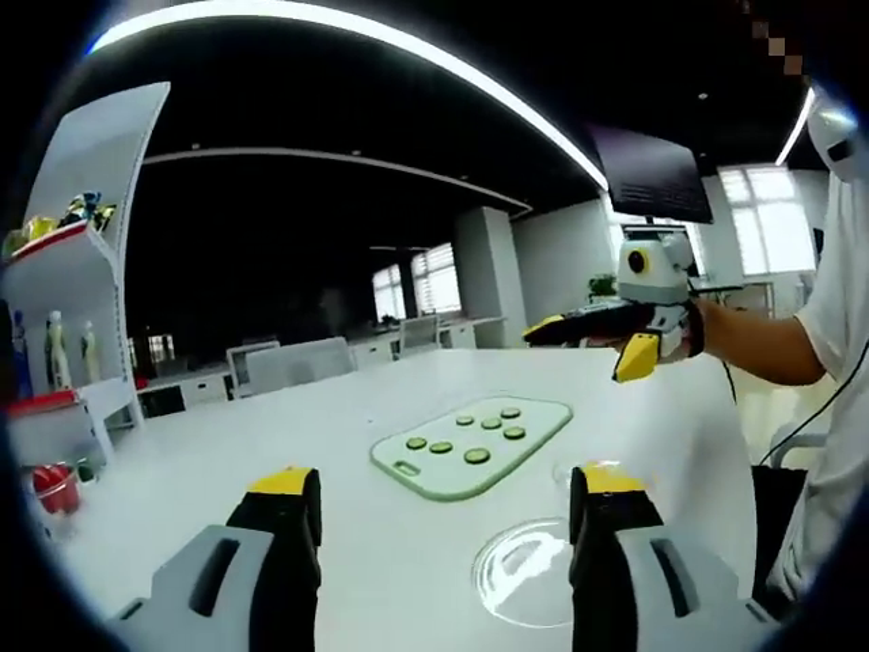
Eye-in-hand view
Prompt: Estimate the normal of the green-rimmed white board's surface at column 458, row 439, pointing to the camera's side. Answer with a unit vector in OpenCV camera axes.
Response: [-0.15, -0.99, -0.05]

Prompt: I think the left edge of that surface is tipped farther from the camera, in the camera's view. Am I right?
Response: Yep

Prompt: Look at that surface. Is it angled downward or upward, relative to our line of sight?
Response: Up

